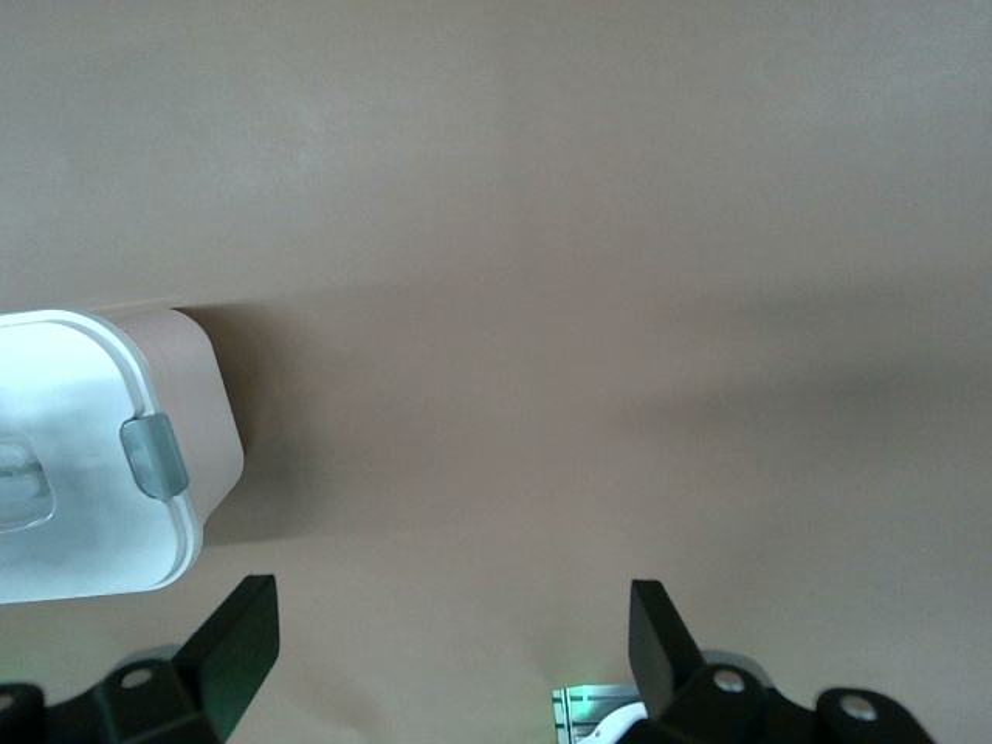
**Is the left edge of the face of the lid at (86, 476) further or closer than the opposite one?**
further

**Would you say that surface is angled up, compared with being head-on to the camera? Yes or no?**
no

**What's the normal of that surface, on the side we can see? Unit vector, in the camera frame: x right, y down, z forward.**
[-0.09, 0.31, -0.95]

